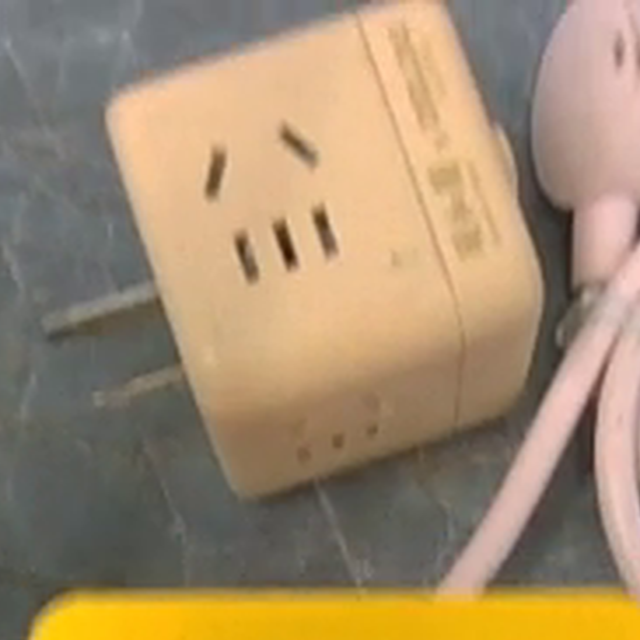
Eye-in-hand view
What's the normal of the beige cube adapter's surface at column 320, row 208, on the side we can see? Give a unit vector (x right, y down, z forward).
(-0.06, -0.37, -0.93)
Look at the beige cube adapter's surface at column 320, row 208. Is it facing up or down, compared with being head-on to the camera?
up
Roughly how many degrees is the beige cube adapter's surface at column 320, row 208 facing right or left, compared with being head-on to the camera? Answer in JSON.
{"direction": "left", "degrees": 4}
